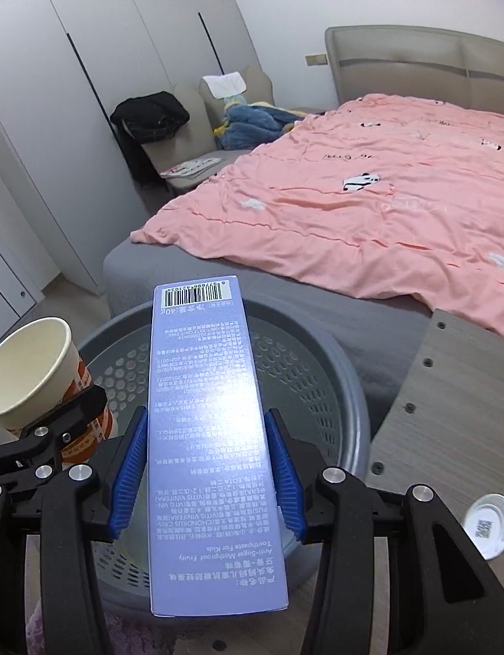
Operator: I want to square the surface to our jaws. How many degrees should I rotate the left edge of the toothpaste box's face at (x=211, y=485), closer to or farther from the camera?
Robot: Turn it 8° closer to the camera
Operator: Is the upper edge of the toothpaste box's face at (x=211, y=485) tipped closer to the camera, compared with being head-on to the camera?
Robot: No
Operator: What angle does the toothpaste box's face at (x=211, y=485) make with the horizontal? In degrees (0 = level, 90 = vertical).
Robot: 12°
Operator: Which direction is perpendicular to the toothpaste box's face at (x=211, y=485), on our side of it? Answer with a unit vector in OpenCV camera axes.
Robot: x=-0.03, y=-0.69, z=-0.73
